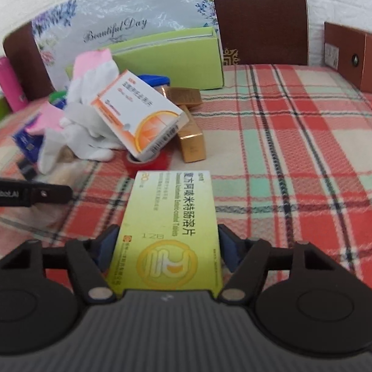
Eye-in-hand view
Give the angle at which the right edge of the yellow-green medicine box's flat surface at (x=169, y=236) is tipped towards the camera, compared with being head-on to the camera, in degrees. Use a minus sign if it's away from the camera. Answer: 6
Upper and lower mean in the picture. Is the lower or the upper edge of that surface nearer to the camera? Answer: lower
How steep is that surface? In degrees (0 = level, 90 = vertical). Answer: 9 degrees
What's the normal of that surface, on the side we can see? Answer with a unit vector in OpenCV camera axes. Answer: [-0.03, -0.77, -0.64]
